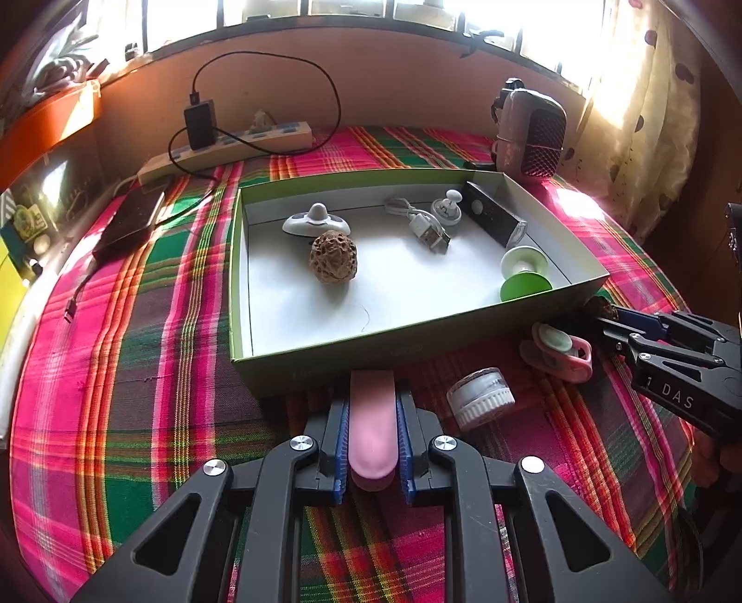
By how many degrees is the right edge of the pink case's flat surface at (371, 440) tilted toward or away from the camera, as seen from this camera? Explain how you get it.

Normal (right, down, forward): (0.07, -0.73, -0.69)
Result: 4° away

